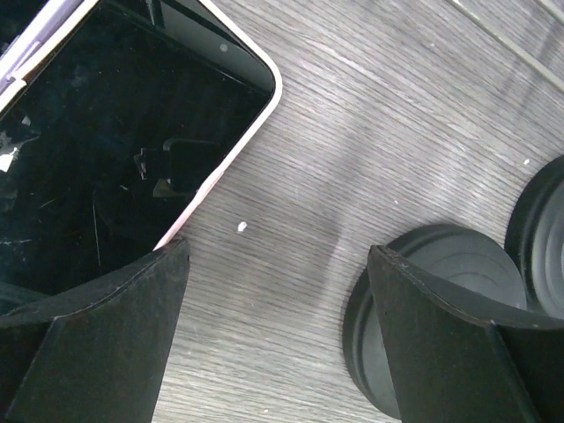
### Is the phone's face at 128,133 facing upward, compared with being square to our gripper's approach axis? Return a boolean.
true

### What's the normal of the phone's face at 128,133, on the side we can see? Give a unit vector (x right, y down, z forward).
x=0.28, y=0.13, z=-0.95

